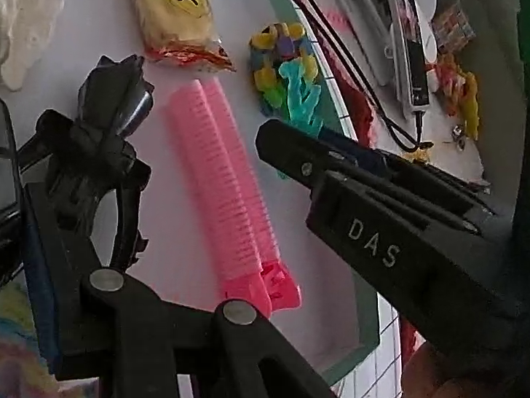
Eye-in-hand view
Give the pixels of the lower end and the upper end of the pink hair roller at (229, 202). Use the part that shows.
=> (263, 322) and (184, 85)
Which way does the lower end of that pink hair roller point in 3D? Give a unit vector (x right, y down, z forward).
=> x=0.37, y=0.93, z=0.00
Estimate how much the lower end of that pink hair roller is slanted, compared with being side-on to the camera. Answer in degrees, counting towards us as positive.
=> 2
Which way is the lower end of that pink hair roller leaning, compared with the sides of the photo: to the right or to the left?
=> Right
